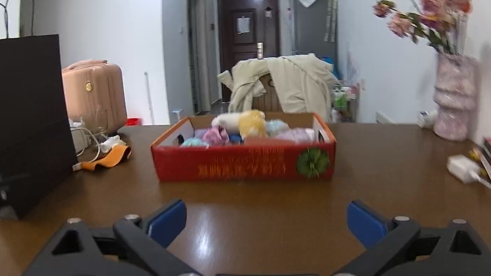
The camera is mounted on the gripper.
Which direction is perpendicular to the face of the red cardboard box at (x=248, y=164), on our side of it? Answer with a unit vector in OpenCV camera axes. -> x=-0.09, y=0.37, z=-0.92
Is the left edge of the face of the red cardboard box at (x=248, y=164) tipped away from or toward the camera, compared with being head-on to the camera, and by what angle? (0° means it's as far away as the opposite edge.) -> Away from the camera by 5°
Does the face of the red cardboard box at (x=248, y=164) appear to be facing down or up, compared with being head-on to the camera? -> Down
